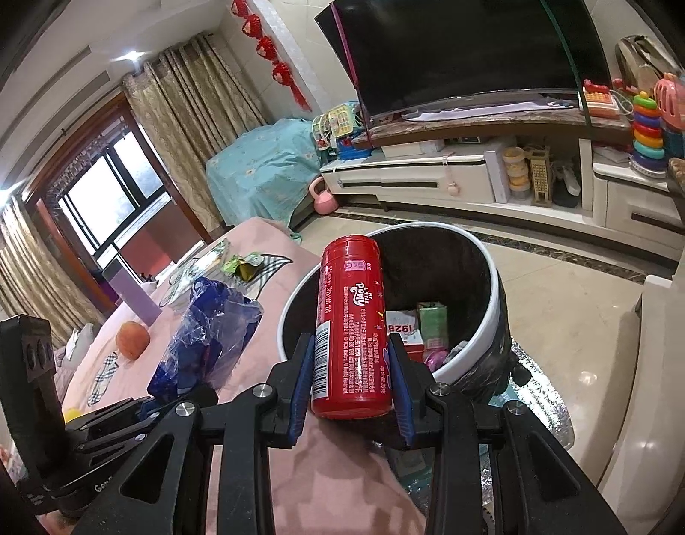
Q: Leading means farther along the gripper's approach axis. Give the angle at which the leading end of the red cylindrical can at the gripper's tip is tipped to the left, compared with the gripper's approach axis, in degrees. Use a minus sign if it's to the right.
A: 0
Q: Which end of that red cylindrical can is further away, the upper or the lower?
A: Upper
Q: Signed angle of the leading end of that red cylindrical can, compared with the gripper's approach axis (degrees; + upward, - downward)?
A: 36
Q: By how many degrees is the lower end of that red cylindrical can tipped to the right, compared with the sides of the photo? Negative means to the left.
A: 0
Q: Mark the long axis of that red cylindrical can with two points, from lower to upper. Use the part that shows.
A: (351, 420) and (350, 235)
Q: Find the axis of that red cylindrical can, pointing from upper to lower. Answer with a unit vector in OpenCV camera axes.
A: (-0.02, 0.76, -0.65)
